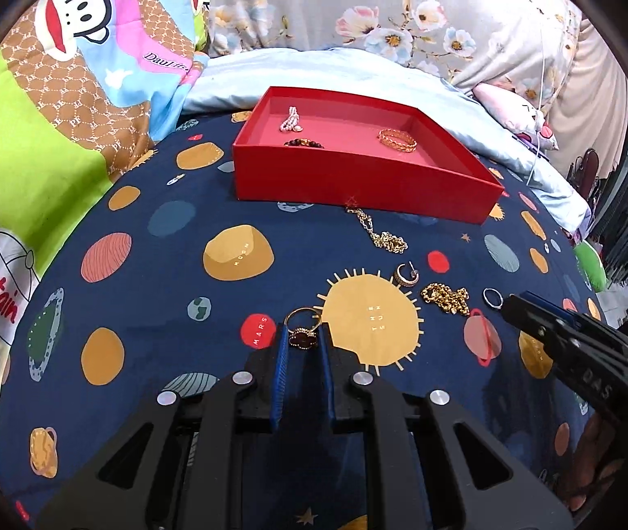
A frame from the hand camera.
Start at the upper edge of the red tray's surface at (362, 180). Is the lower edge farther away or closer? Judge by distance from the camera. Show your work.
Normal (right, down, forward): [0.03, 0.79, -0.61]
Result: Farther away.

